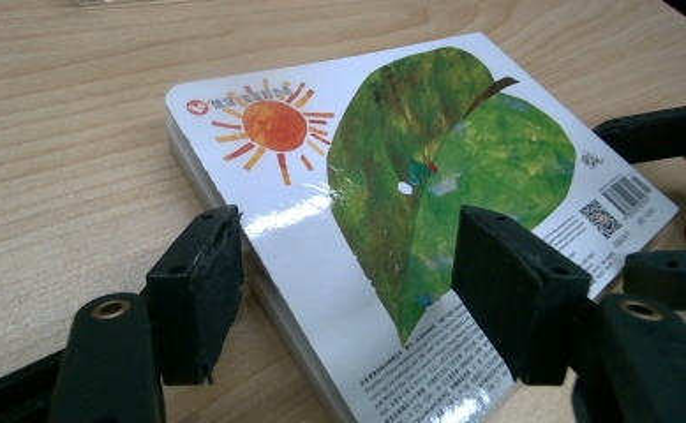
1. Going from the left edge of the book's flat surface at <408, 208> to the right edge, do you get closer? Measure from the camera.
no
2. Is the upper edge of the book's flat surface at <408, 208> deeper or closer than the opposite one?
deeper
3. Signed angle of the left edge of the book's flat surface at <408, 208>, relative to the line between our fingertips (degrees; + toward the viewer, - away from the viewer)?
13
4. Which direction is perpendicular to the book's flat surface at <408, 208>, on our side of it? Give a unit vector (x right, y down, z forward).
[0.29, -0.52, -0.81]
